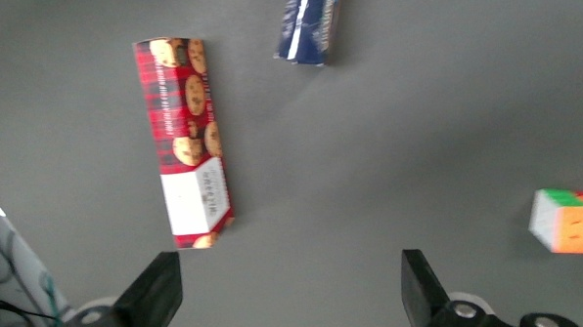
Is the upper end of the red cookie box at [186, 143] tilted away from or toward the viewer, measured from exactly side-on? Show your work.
Ends: upper [165, 37]; lower [207, 247]
Axis, lower to upper (right, down, forward): [-0.15, -0.96, -0.24]
Result: toward

